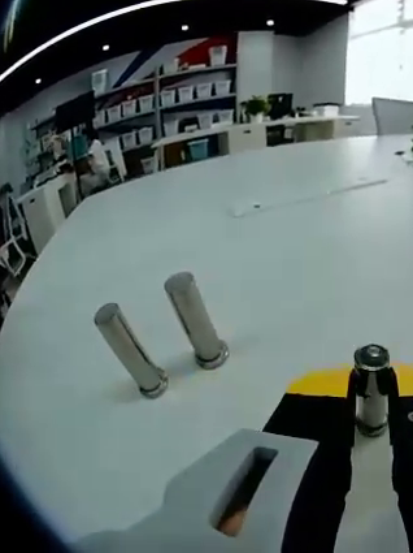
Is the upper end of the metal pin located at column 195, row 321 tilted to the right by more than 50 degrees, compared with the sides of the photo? no
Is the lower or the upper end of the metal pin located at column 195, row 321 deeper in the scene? lower
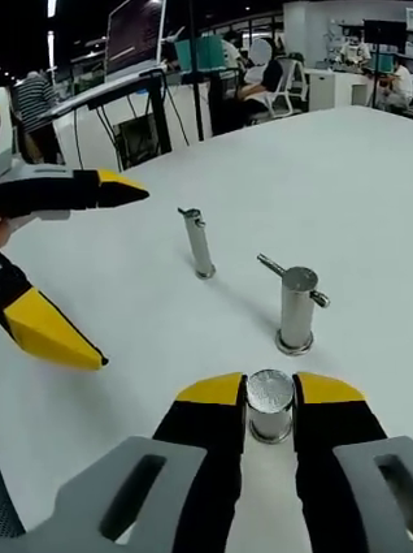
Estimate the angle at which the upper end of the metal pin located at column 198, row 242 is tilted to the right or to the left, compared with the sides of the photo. left by 13 degrees
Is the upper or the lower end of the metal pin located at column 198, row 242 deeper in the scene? lower
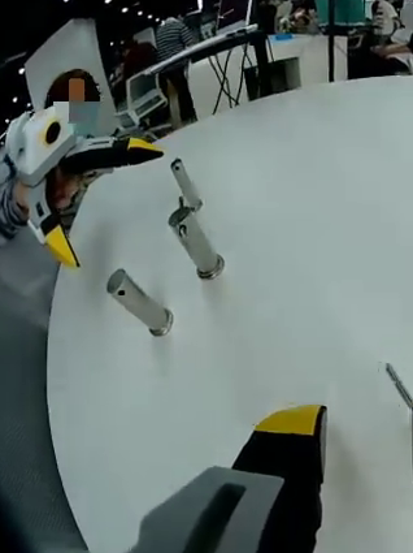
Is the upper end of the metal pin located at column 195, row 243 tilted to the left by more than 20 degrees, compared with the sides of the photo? yes
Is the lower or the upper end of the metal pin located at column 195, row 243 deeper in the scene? lower
